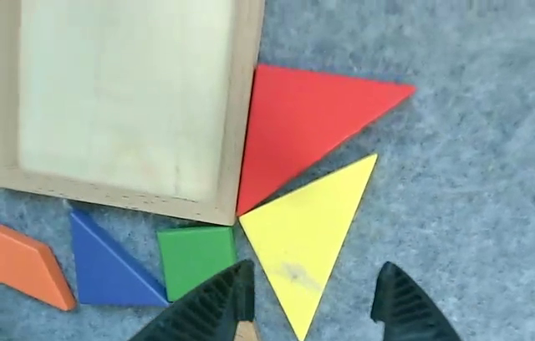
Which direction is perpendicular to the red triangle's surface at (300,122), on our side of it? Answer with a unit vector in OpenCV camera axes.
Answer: (-0.14, 0.09, -0.99)
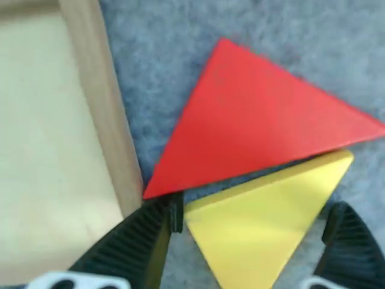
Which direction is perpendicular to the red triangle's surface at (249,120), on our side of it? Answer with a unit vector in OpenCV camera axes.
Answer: (-0.14, 0.30, -0.94)
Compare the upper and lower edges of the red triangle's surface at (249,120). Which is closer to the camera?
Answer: The upper edge
